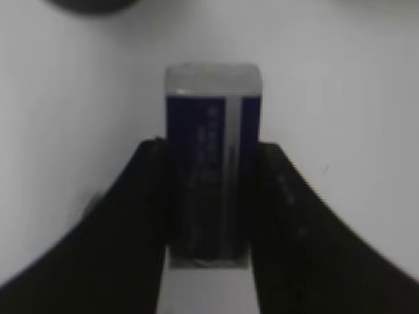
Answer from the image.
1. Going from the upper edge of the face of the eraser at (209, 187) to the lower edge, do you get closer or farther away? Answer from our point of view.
Farther away
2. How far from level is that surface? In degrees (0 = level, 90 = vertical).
27 degrees
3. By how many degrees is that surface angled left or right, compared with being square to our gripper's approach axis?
1 degree right
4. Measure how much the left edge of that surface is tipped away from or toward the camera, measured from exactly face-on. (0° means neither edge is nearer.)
2 degrees toward the camera
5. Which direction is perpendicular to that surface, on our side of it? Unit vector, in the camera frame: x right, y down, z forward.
(0.03, 0.49, -0.87)
